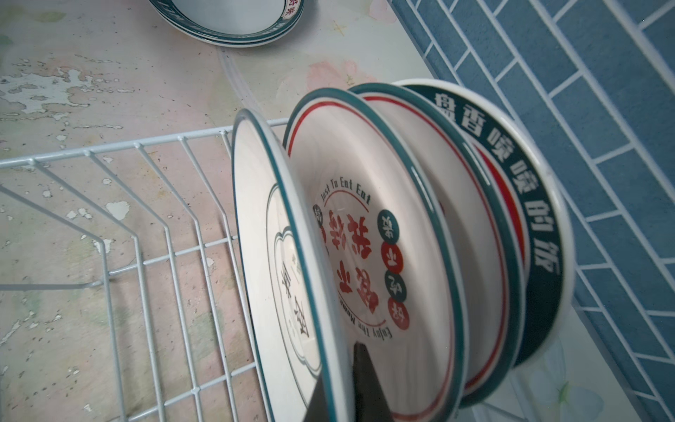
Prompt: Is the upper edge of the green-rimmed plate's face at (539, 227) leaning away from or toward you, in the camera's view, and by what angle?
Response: 11° toward

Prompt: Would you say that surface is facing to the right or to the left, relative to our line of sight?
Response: left

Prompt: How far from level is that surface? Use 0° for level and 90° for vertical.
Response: 68°

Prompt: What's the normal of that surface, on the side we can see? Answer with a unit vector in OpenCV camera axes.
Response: [-0.77, 0.15, -0.62]

